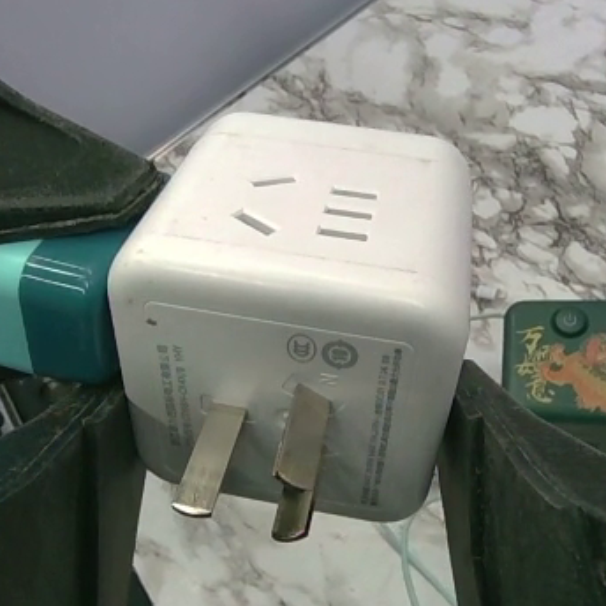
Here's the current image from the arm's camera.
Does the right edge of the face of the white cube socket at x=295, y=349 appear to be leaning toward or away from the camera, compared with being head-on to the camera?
toward

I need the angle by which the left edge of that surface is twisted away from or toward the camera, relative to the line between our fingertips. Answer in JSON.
{"direction": "away", "degrees": 9}

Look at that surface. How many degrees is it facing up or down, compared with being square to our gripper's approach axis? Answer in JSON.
{"direction": "up", "degrees": 18}

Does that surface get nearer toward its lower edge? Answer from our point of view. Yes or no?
no

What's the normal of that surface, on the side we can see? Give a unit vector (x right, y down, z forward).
(-0.18, 0.54, -0.82)

